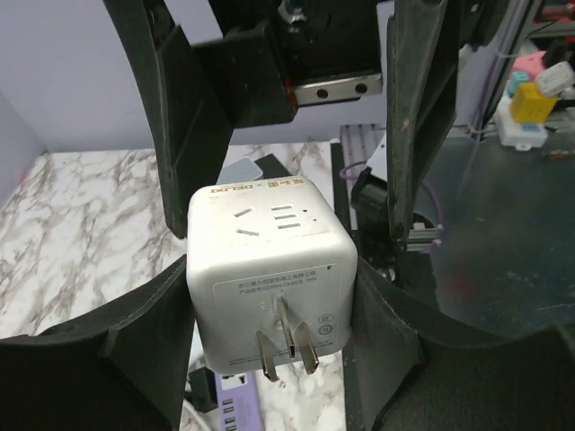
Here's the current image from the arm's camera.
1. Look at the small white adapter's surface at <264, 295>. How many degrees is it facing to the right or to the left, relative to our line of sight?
8 deg to the right
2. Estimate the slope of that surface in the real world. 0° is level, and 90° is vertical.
67 deg
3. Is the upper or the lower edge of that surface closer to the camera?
the upper edge
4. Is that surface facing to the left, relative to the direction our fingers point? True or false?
false
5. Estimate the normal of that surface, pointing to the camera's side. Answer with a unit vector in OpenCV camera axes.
[0.16, 0.44, -0.88]
